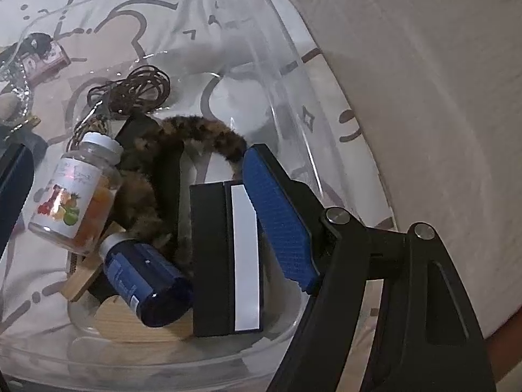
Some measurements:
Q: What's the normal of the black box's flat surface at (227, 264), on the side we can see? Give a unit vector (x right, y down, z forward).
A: x=0.07, y=-0.11, z=-0.99
